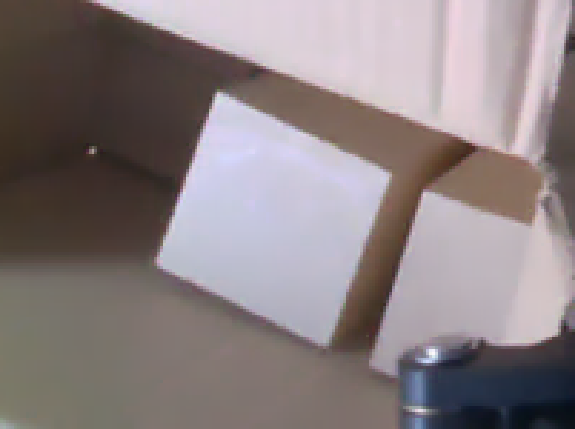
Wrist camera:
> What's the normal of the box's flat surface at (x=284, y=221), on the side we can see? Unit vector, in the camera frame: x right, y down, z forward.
x=-0.49, y=0.27, z=-0.83
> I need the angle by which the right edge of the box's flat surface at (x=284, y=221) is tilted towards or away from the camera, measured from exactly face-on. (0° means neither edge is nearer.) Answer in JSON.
{"direction": "towards", "degrees": 31}
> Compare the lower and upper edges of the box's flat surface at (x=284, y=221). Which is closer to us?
upper
